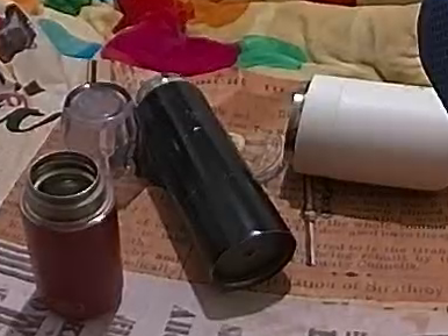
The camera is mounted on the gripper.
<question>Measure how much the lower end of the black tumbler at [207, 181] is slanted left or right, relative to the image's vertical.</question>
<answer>Right by 31 deg.</answer>
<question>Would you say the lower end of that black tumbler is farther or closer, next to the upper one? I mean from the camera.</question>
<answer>Closer.</answer>
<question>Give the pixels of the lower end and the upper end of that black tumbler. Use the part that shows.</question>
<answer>[266, 278] and [149, 82]</answer>
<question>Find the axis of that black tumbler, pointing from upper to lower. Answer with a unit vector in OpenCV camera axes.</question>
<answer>(0.39, 0.64, -0.66)</answer>
